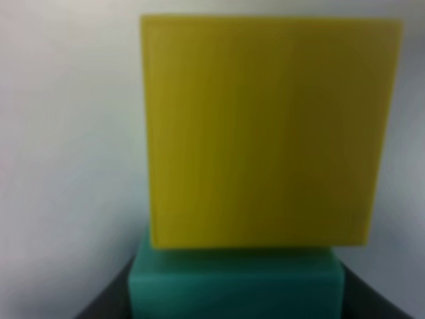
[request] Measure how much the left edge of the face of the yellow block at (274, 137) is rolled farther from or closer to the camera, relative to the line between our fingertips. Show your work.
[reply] Normal (right, down, forward): x=0.05, y=0.39, z=-0.92
Line between the fingertips: x=1.00, y=0.01, z=0.03
Result: 1 deg closer to the camera
